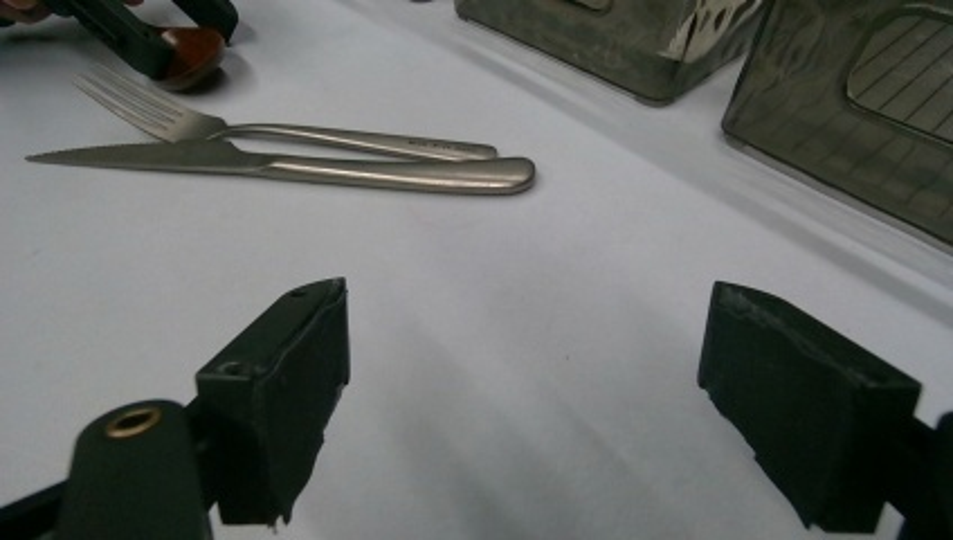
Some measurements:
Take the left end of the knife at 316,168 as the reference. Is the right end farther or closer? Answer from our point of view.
Closer
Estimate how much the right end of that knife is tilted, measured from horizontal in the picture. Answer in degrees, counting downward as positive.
4
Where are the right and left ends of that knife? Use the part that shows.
532,184 and 26,147
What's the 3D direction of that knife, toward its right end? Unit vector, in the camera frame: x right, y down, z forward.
[0.98, 0.11, -0.18]
